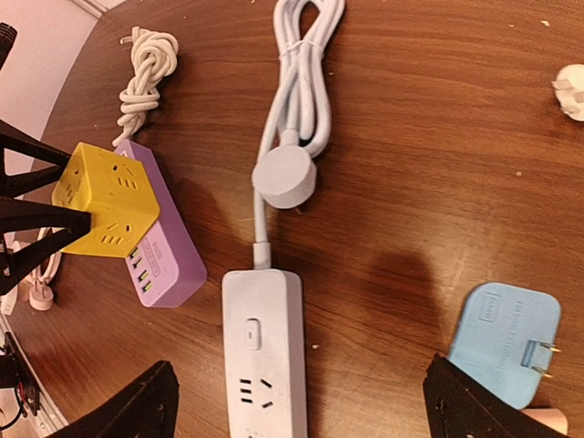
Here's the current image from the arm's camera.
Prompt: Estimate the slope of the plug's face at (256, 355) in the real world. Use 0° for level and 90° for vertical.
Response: 0°

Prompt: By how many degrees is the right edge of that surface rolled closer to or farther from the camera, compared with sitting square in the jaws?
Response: closer to the camera by 22°

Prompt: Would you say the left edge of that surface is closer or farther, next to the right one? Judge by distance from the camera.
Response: farther

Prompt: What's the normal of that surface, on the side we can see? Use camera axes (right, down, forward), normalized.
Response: (-0.41, -0.20, -0.89)

